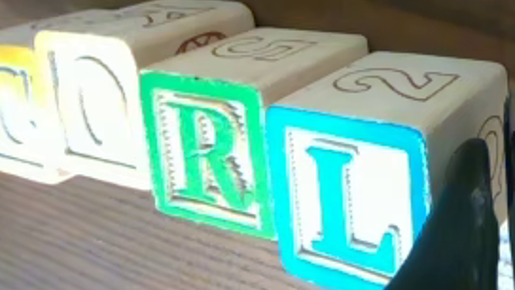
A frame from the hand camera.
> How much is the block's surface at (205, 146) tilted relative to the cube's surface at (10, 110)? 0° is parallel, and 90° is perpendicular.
2 deg.
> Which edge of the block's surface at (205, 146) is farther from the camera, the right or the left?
Left.
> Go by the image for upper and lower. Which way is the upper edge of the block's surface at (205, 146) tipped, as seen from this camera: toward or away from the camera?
Toward.
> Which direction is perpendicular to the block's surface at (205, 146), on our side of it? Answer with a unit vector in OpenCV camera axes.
x=-0.65, y=0.40, z=-0.65
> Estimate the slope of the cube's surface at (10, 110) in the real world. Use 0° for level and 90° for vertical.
3 deg.
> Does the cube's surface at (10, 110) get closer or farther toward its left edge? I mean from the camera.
Farther.
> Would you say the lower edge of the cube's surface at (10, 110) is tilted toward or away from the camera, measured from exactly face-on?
Away.
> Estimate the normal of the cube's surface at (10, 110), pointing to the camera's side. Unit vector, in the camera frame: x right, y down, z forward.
x=-0.66, y=0.37, z=-0.66
